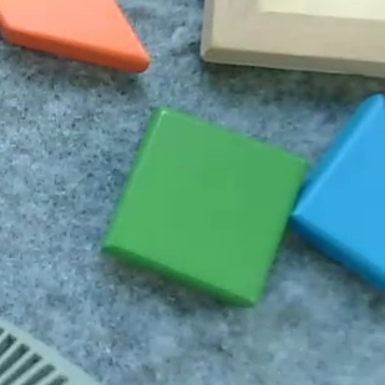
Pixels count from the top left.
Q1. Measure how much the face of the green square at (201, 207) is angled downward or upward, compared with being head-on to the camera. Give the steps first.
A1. Normal (right, down, forward): (0.29, -0.16, -0.94)
Result: 8 deg upward.

